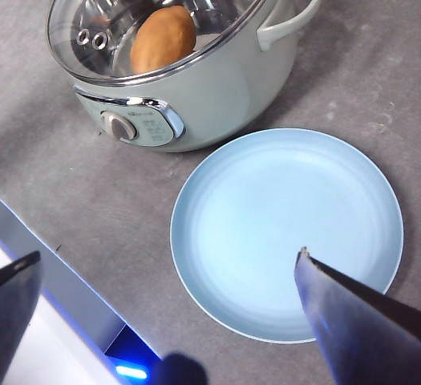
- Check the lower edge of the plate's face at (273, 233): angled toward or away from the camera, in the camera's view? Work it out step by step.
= Normal (right, down, forward): (-0.26, -0.39, -0.88)
Result: toward
